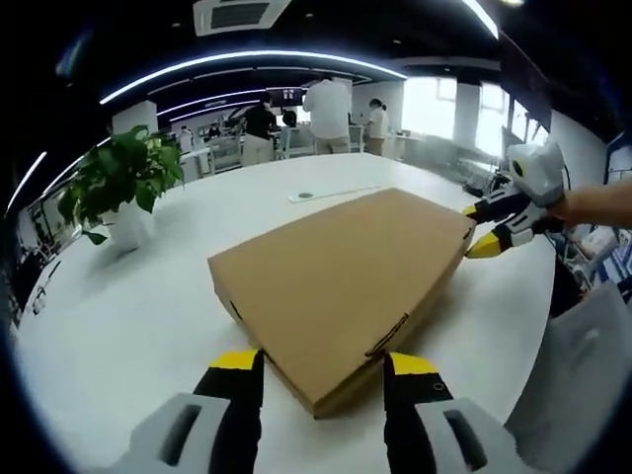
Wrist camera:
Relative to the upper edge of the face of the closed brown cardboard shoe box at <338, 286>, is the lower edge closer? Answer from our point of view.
Yes
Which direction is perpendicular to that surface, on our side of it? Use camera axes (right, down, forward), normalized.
x=-0.01, y=-0.84, z=-0.54
